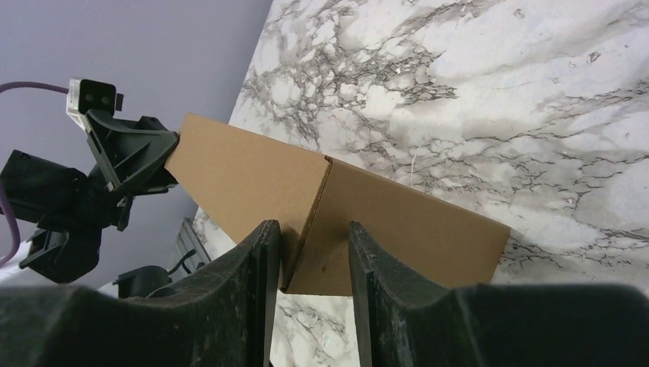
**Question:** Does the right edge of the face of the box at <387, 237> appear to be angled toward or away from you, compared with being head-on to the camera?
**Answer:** away

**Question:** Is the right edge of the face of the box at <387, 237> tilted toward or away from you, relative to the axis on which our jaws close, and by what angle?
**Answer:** 35° away

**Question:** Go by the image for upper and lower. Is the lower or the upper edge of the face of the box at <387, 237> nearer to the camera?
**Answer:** upper

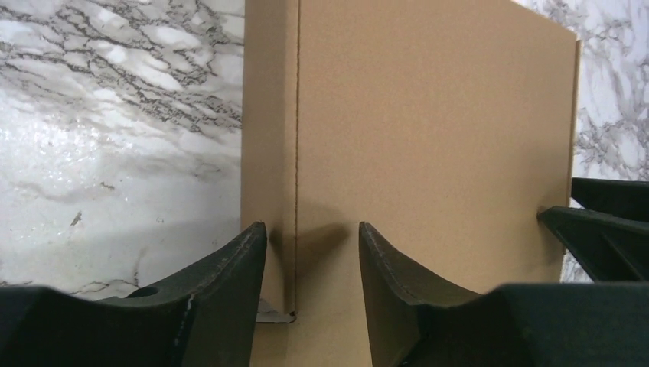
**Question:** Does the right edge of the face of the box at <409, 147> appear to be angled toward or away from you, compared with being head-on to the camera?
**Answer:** away

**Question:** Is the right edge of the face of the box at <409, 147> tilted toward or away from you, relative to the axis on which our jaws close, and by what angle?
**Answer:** 30° away

